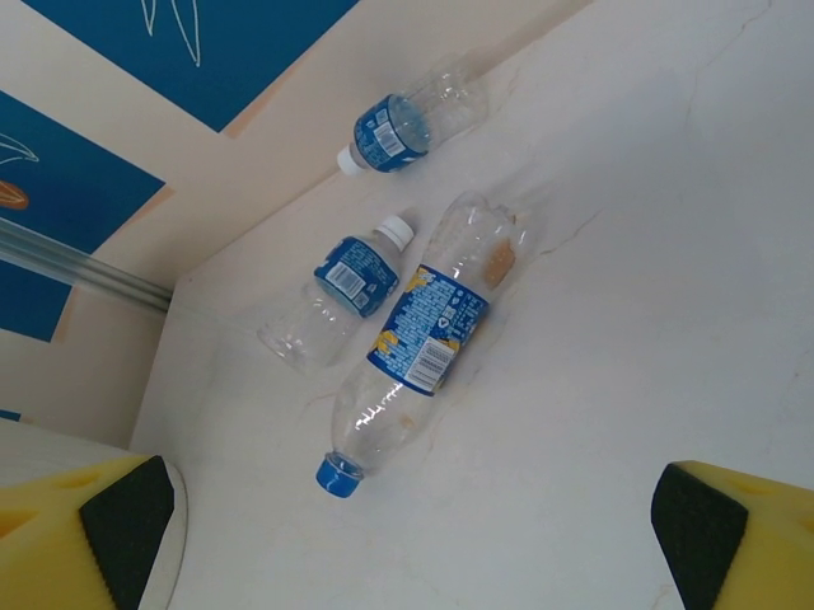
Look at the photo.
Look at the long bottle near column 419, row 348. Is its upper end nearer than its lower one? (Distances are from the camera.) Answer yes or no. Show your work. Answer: Ends: upper column 497, row 204; lower column 337, row 496
Axis, lower to upper (right, down, forward): [0.47, -0.88, -0.11]
Result: Yes
